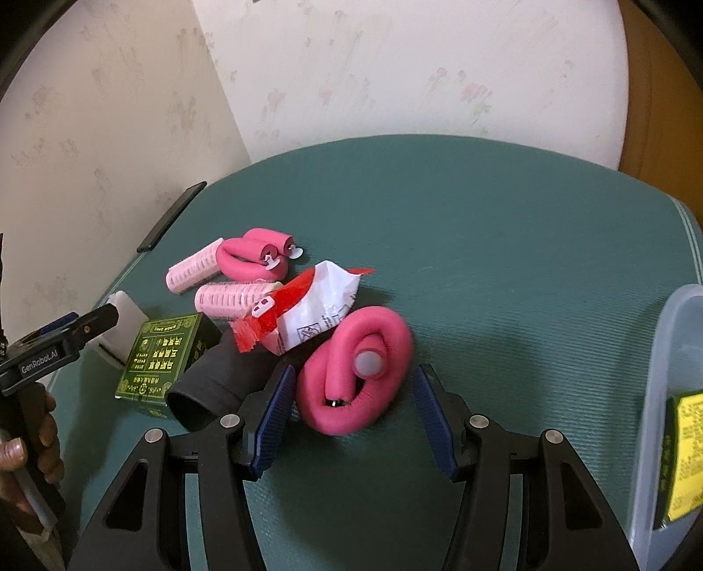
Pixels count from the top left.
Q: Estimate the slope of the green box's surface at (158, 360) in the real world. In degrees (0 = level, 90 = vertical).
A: 7°.
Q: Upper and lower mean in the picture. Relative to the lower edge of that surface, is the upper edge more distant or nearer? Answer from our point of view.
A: More distant.
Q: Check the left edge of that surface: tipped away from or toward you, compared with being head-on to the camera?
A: Away.
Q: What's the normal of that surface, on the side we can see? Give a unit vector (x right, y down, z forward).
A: (-0.17, -0.68, -0.71)
